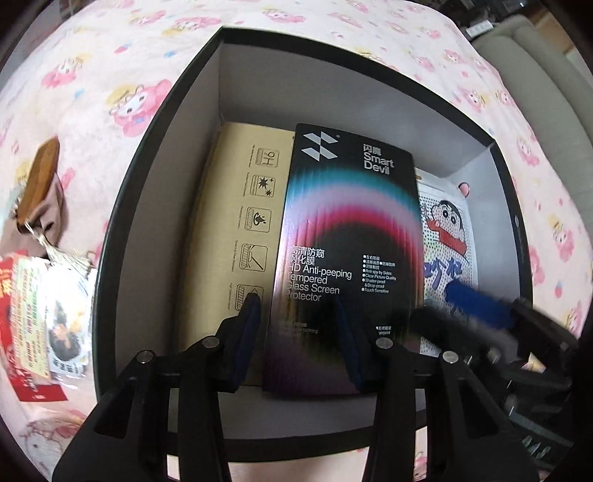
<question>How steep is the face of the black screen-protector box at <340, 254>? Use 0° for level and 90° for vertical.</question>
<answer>0 degrees.</answer>
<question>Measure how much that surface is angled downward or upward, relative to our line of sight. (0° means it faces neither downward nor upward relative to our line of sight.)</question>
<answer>Upward by 12 degrees.</answer>
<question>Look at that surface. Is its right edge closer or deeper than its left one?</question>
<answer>Deeper.</answer>
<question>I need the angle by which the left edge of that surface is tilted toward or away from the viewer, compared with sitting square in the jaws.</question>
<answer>Toward the viewer by 7 degrees.</answer>
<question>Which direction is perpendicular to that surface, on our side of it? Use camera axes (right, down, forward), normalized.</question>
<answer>[0.13, -0.25, -0.96]</answer>
